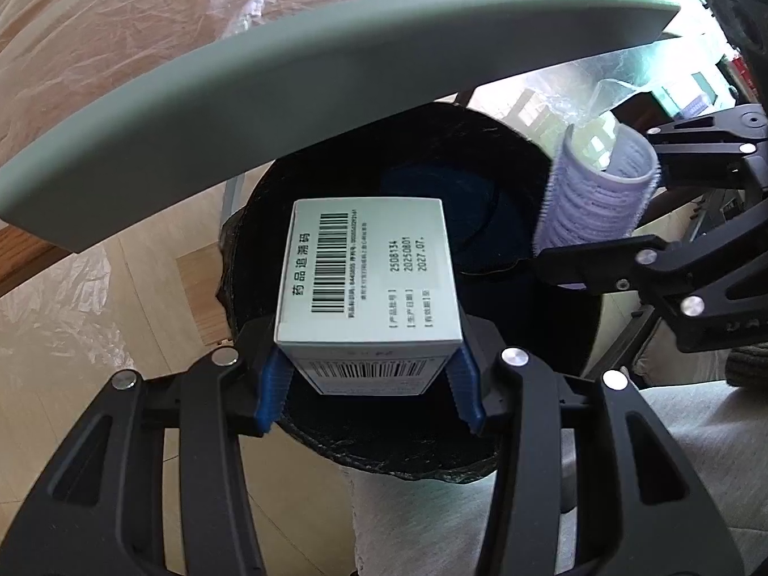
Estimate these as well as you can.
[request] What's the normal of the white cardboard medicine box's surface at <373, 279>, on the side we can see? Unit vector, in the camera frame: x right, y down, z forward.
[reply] x=0.04, y=-0.45, z=-0.89
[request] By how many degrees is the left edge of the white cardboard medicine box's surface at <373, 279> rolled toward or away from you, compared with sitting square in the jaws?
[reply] away from me by 1 degree
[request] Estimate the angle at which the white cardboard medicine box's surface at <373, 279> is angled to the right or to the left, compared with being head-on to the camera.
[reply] to the right by 1 degree
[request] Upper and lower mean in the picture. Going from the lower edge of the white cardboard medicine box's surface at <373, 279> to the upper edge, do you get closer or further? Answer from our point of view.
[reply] further
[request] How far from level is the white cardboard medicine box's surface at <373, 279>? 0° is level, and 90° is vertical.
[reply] 20 degrees
